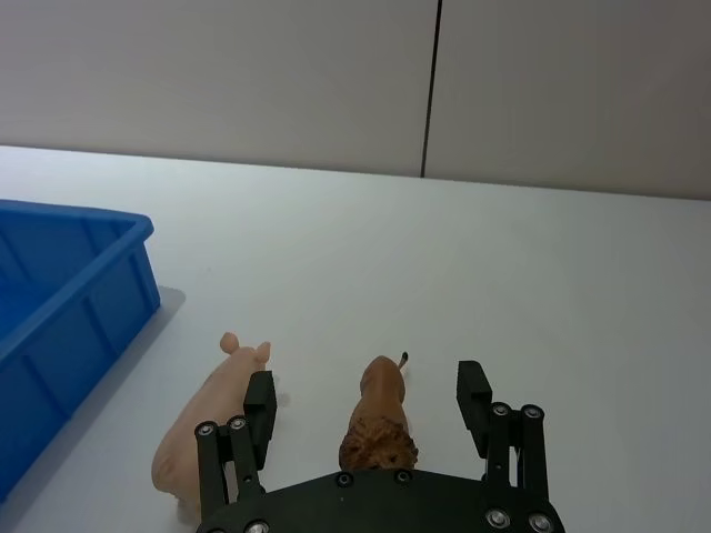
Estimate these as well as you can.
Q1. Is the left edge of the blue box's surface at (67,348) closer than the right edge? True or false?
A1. true

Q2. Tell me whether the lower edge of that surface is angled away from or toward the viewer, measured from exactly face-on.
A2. away

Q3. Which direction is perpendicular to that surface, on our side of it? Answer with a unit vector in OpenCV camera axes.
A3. (0.98, 0.16, -0.08)

